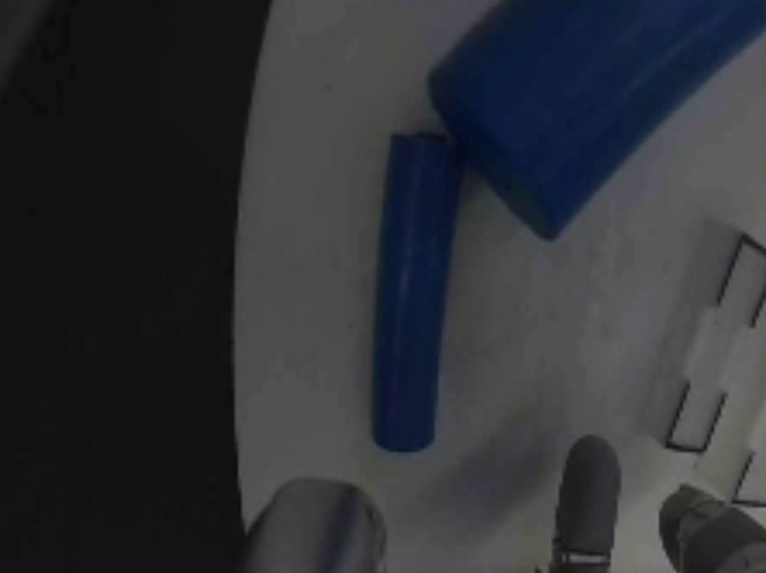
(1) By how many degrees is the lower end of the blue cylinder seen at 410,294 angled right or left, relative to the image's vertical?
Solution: left by 5°
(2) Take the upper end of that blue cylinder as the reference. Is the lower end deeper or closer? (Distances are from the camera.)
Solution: deeper
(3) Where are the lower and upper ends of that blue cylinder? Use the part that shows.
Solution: 402,450 and 428,135
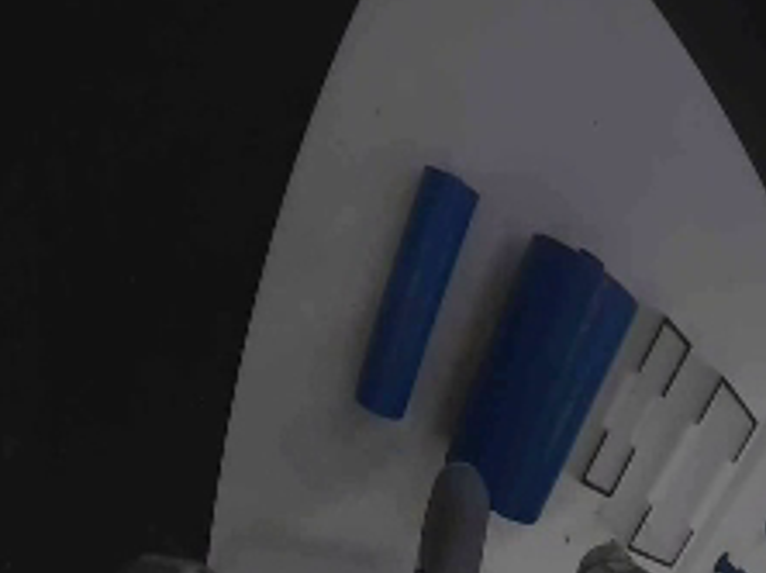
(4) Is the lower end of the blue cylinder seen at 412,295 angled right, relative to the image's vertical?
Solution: no
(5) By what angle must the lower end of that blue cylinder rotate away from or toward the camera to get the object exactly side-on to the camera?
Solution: turn it toward the camera by 7°
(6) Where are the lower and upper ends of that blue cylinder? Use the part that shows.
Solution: 378,414 and 452,176
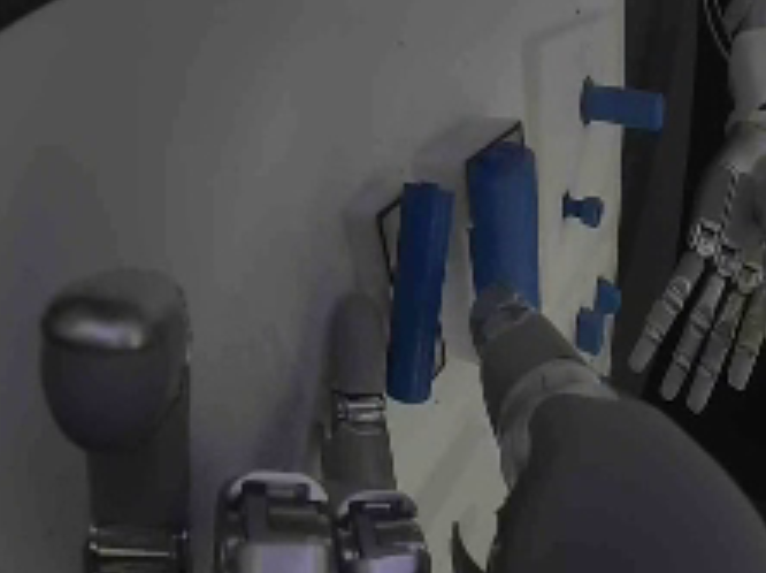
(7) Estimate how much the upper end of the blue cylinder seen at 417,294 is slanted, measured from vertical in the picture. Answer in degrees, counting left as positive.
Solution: -6
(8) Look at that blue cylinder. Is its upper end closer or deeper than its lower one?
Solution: closer
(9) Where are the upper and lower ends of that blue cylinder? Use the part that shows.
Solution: 430,184 and 405,402
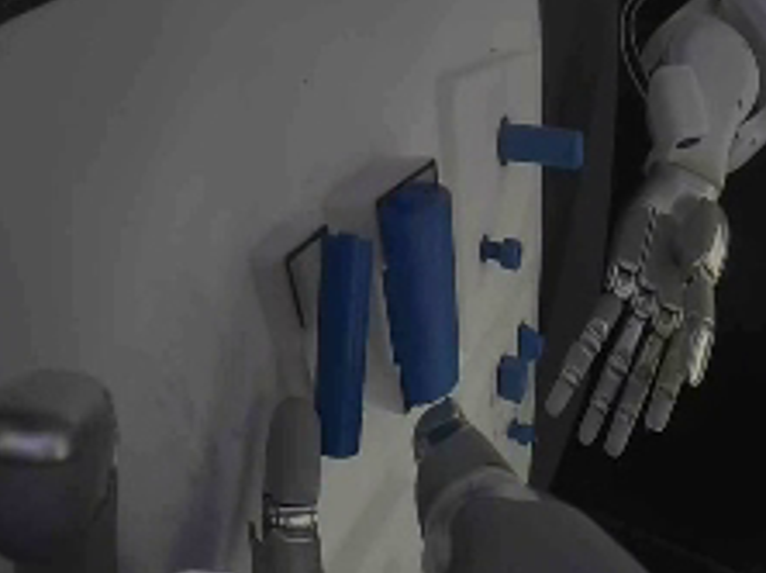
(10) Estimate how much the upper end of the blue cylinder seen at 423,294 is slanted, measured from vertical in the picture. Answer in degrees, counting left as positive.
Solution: 5
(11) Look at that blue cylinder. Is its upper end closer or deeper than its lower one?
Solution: closer
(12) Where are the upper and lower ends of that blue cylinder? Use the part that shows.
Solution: 413,184 and 432,403
